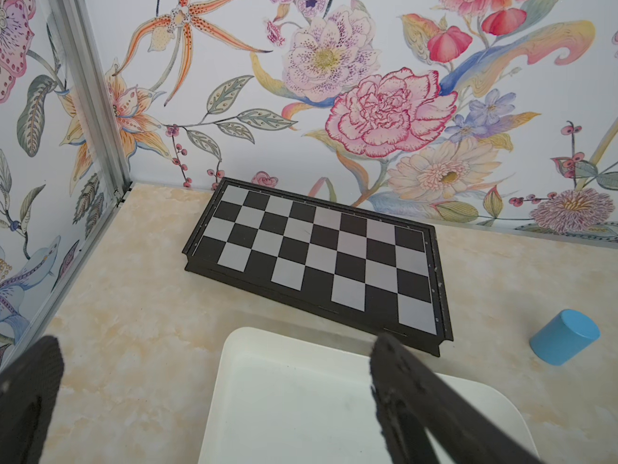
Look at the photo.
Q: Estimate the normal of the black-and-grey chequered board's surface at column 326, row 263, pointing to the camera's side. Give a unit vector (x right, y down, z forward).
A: [0.15, -0.66, -0.73]
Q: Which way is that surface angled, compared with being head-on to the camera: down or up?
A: Up
